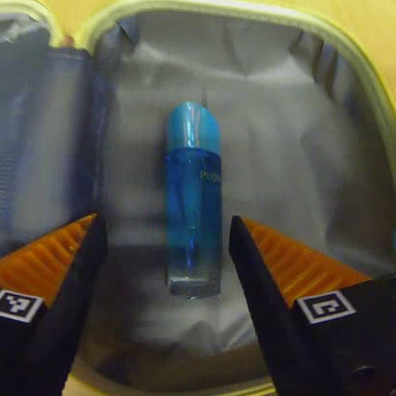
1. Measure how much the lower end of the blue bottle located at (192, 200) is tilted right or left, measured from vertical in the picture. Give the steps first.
Ends: lower (193, 297); upper (189, 101)
Result: Right by 1 degree.
